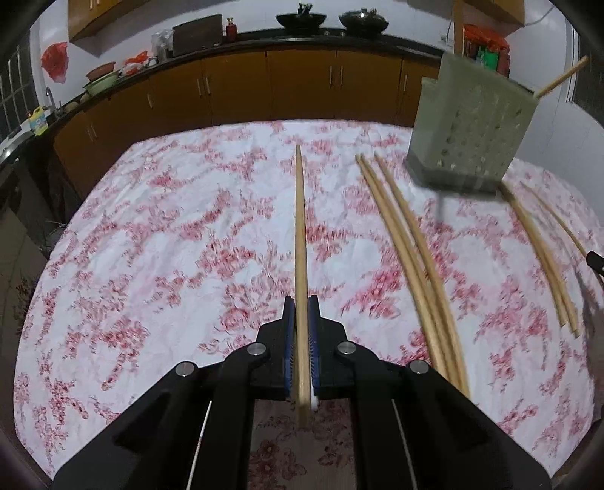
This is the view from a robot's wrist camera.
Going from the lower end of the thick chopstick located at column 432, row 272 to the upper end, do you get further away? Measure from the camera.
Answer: Yes
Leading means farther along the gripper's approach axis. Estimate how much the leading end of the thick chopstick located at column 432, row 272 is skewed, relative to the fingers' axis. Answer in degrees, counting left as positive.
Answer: 3
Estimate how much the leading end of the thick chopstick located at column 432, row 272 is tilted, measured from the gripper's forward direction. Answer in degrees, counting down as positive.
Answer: -35
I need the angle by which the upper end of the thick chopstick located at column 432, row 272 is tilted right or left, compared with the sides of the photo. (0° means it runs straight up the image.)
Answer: 20 degrees left
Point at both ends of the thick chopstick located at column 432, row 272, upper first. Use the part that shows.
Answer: column 374, row 152 and column 465, row 398
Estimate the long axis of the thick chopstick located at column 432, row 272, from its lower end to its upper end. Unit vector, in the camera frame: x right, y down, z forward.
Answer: (-0.04, -0.77, 0.63)
